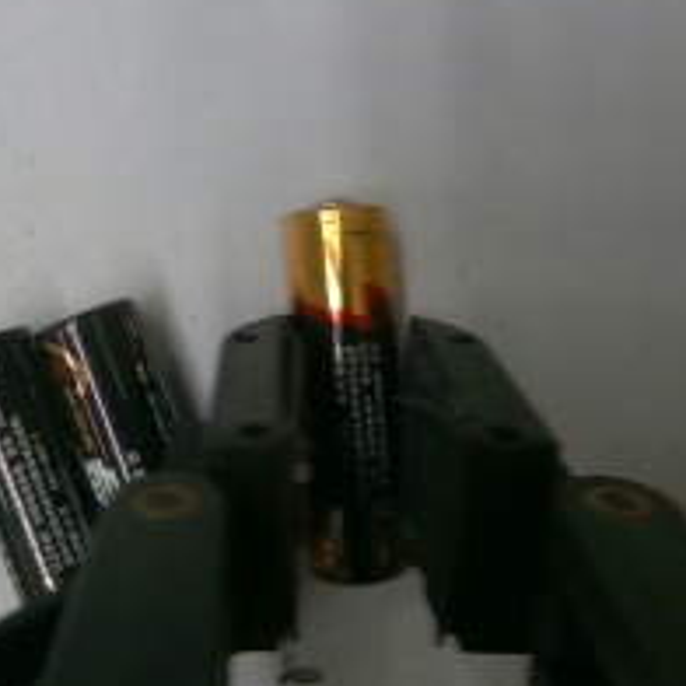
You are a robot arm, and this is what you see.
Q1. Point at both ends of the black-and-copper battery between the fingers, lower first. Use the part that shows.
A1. (x=362, y=582) and (x=340, y=203)

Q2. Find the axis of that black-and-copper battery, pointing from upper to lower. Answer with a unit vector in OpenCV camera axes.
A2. [0.06, 1.00, 0.06]

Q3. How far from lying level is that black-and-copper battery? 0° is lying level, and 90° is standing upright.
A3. 0°.

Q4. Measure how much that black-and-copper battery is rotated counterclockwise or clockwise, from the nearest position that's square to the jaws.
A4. Counterclockwise by 4°.

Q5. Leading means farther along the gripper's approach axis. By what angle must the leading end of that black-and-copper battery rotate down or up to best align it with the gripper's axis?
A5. Turn it down by 75°.

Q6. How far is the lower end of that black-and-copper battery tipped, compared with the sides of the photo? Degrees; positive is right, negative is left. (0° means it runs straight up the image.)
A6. 3

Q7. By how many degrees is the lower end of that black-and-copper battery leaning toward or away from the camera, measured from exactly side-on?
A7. Away from the camera by 7°.

